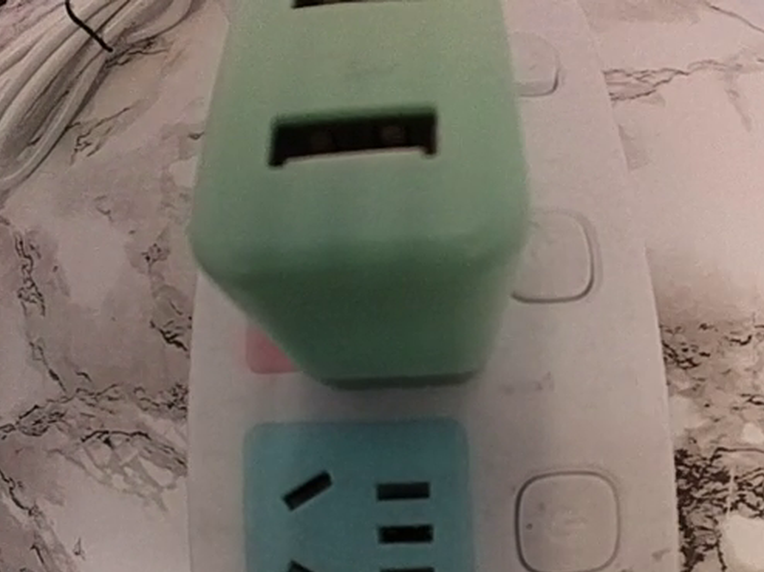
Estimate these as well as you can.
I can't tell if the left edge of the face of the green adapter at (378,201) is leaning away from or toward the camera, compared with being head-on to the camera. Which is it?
Away.
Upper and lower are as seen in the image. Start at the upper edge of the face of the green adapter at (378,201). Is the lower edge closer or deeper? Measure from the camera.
Closer.
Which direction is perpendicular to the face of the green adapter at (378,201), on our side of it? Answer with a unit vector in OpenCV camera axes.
x=-0.15, y=-0.36, z=-0.92
